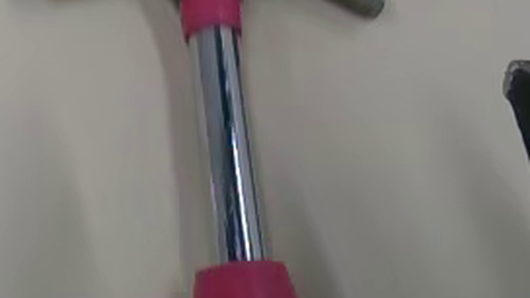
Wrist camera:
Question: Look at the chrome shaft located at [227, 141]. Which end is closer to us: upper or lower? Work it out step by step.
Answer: Ends: upper [211, 26]; lower [244, 261]
Axis, lower to upper (right, down, forward): (-0.15, -0.94, 0.31)
Result: lower

